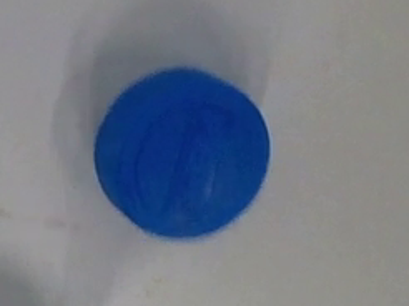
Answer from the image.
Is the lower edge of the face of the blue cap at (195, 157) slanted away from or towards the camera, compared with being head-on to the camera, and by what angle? 3° away
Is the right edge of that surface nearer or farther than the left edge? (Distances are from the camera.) farther
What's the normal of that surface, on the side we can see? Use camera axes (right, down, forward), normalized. (0.23, 0.05, -0.97)
